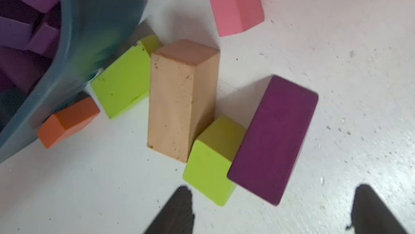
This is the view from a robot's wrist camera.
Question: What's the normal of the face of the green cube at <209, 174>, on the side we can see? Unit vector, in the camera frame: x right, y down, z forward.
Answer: (-0.54, 0.45, -0.71)

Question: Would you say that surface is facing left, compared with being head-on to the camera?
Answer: Yes

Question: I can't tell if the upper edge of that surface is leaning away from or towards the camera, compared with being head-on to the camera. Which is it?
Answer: Towards

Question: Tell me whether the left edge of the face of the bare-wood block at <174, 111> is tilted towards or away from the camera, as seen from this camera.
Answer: Away

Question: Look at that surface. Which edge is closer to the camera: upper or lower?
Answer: Upper

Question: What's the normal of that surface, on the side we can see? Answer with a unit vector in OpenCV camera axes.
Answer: (-0.53, 0.43, -0.73)

